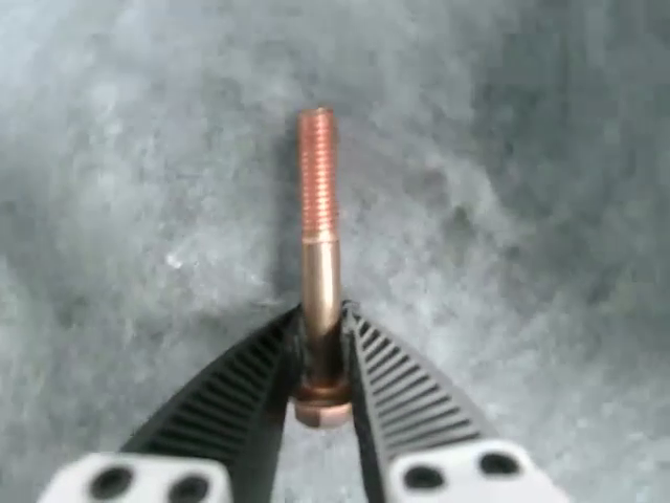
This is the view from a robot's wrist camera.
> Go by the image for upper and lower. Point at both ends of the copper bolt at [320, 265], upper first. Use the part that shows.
[317, 108] and [324, 425]
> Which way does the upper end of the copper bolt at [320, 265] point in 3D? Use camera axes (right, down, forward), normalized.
(-0.02, -1.00, -0.04)
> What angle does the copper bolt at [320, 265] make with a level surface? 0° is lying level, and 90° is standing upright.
17 deg
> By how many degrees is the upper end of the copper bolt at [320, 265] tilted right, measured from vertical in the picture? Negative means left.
-1
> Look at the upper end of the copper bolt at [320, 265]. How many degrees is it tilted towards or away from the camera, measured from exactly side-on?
4 deg towards
